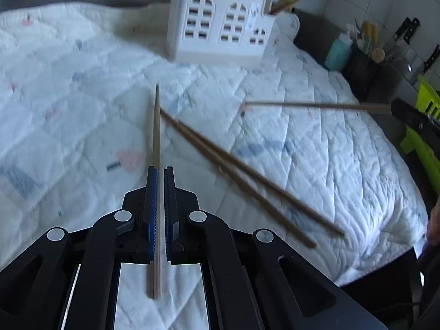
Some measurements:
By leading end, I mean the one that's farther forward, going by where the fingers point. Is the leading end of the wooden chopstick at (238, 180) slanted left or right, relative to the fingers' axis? left
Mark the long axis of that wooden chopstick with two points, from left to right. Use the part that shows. (159, 110) and (314, 248)
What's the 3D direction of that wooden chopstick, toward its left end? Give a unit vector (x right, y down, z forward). [-0.74, -0.66, 0.17]
